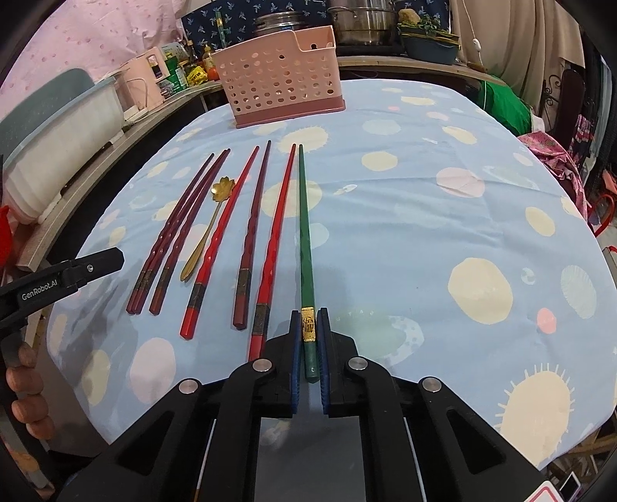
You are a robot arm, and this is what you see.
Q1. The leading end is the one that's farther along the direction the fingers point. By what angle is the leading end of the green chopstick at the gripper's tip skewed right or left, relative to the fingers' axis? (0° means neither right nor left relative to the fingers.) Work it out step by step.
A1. Ends: upper (300, 144); lower (312, 382)
Axis, lower to upper (right, down, forward): x=-0.04, y=-0.74, z=0.68
Fingers: x=0.00, y=-0.22, z=0.98
Result: Left by 3°.

